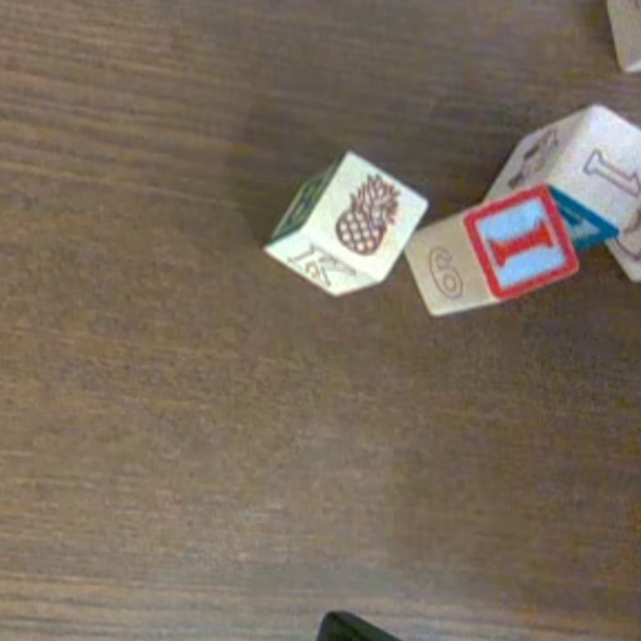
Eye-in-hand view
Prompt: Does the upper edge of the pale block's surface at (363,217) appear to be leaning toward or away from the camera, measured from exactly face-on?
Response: away

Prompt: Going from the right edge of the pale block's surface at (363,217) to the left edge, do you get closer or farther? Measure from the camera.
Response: closer

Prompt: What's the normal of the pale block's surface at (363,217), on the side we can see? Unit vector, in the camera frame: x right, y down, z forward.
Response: [0.45, -0.13, -0.88]

